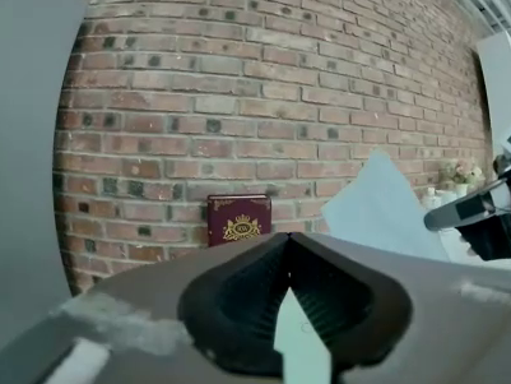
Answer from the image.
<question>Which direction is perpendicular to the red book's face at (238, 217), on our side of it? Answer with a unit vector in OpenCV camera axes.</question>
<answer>(0.19, 0.18, -0.96)</answer>
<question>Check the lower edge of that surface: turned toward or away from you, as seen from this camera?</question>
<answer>away</answer>
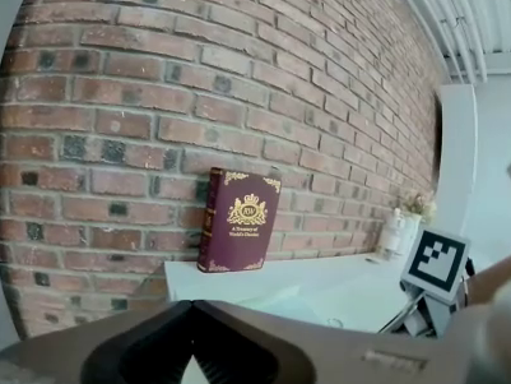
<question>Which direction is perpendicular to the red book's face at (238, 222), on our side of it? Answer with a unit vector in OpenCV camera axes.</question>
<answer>(0.58, 0.15, -0.80)</answer>
